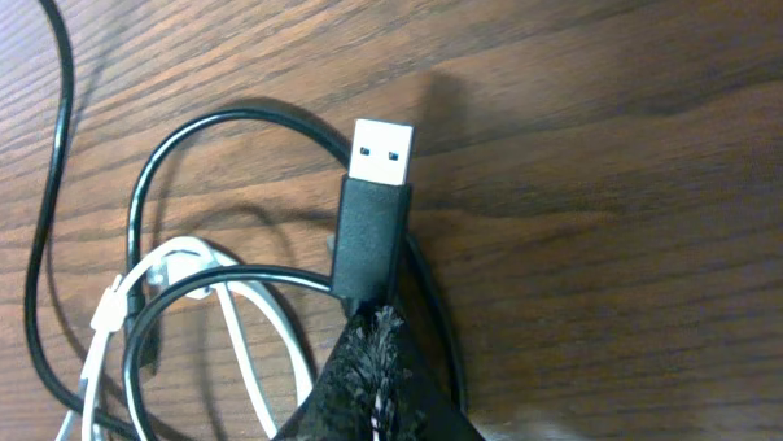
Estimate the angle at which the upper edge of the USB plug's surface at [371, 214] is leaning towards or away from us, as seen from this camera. Towards by 7°.
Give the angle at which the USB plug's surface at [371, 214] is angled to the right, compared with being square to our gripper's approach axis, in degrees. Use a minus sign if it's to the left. -13
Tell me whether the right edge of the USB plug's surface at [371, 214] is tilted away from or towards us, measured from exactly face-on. Towards.
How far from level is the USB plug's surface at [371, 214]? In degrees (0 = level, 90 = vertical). 16°.
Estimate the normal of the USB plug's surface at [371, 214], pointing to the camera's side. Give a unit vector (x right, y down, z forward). x=-0.15, y=0.14, z=-0.98
